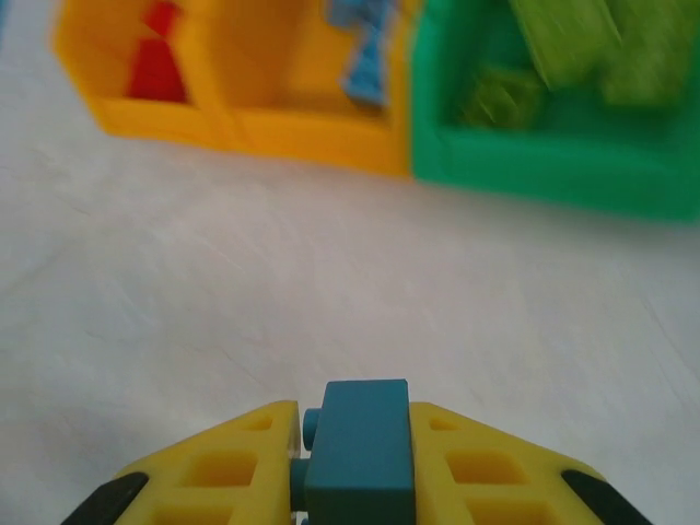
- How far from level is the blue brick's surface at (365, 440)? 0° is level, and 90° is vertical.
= 63 degrees.
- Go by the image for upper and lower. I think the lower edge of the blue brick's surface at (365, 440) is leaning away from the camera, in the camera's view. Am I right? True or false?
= False.
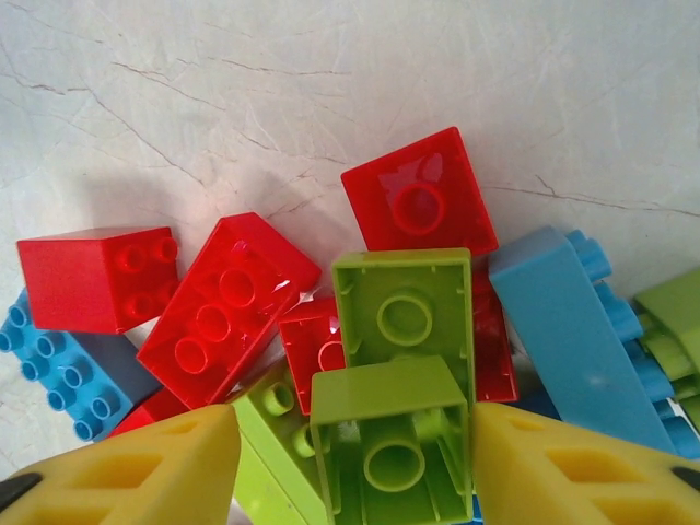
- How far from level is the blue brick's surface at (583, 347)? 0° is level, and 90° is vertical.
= 1 degree.
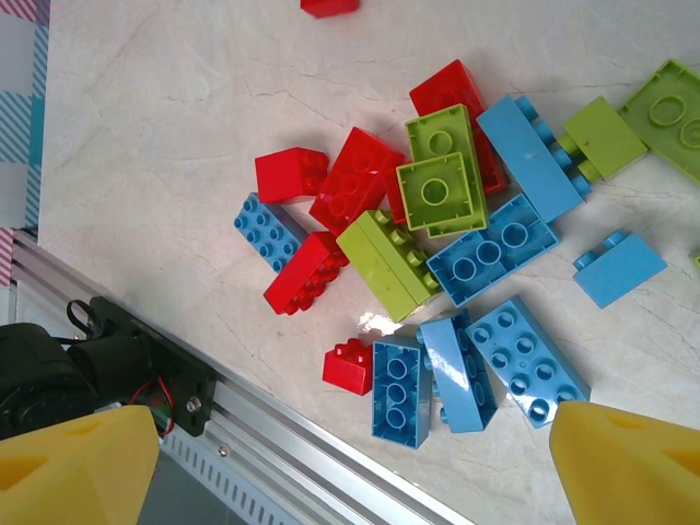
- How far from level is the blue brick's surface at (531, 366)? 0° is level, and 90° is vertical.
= 0 degrees.
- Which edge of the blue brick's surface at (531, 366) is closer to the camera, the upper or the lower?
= The upper edge.
